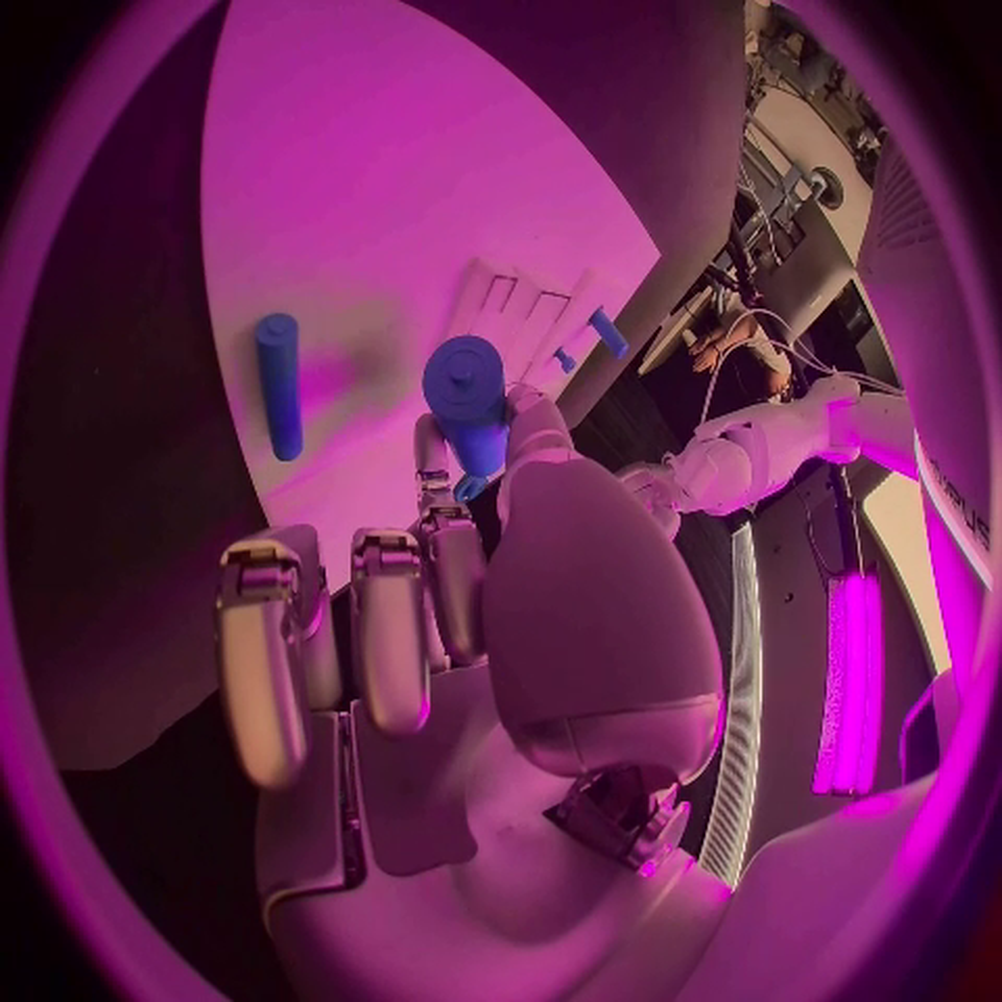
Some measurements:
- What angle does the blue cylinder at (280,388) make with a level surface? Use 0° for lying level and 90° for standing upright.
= 2°.
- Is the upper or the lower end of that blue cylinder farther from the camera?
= Lower.
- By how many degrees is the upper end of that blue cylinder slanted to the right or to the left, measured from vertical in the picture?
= Left by 6°.
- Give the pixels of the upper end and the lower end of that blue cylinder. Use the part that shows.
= (274,314) and (289,460)
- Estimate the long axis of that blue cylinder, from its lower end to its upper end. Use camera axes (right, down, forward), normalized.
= [0.44, -0.53, -0.72]
